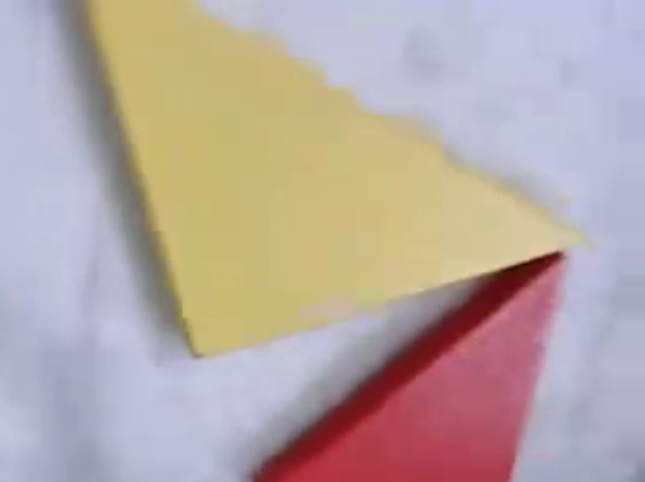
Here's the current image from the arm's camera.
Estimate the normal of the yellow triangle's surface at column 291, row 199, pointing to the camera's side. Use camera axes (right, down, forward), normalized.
(0.28, 0.19, -0.94)
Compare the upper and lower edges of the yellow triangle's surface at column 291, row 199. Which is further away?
The lower edge
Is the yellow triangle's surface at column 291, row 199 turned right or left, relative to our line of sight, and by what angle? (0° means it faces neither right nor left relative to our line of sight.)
14° right
